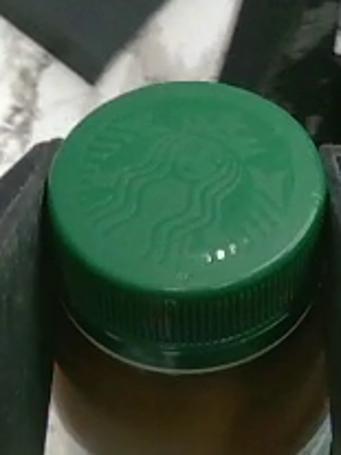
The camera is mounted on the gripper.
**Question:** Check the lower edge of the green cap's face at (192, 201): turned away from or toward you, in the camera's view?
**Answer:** toward

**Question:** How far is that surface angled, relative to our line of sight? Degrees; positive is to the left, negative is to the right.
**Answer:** 2

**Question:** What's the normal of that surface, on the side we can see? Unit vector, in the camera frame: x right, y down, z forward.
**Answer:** (-0.04, -0.61, -0.79)

